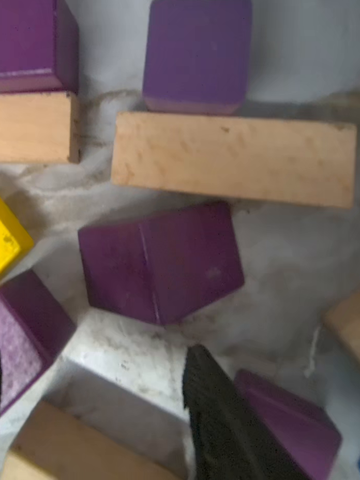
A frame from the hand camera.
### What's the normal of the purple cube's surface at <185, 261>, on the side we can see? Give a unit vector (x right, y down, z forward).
[0.64, -0.05, -0.77]

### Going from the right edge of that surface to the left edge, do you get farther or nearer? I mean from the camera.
nearer

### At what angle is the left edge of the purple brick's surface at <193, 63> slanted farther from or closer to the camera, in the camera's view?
closer to the camera by 3°

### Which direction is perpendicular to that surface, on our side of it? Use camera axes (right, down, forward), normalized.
[0.01, 0.14, -0.99]

